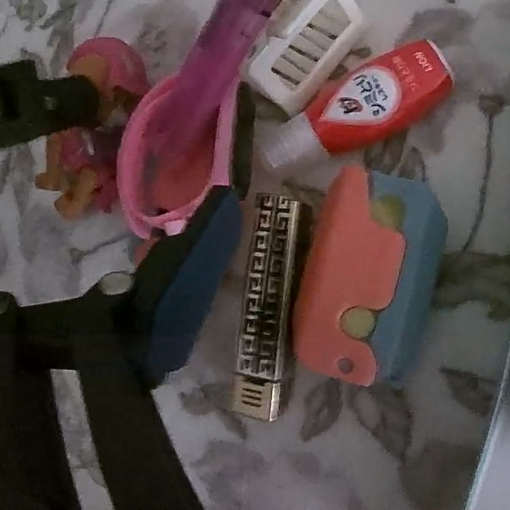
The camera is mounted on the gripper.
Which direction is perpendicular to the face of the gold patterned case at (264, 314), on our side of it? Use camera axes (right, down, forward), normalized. (-0.36, -0.06, -0.93)
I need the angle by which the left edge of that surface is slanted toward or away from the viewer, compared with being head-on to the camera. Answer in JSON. {"direction": "away", "degrees": 20}
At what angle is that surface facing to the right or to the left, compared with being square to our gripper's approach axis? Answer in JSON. {"direction": "left", "degrees": 8}
